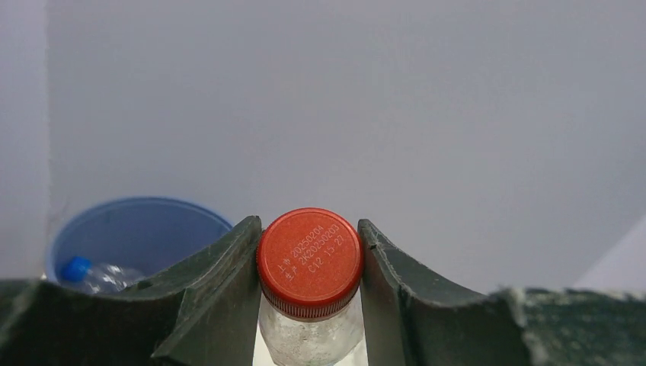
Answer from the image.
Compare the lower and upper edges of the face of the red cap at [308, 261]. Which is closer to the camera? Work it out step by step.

Normal (right, down, forward): x=0.03, y=-0.54, z=-0.84
Result: lower

